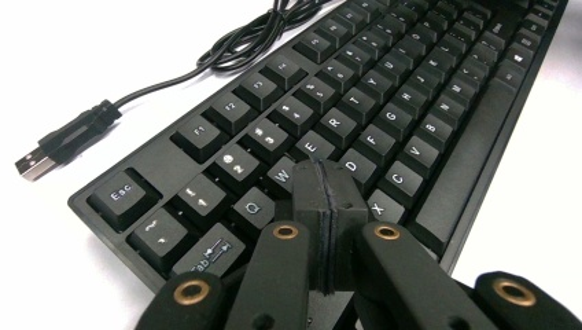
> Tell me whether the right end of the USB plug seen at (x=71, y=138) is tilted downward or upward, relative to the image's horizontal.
upward
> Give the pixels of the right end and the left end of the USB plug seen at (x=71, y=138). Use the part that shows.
(x=115, y=105) and (x=21, y=175)
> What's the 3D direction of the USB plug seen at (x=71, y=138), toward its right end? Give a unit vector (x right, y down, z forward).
(0.60, -0.70, 0.39)
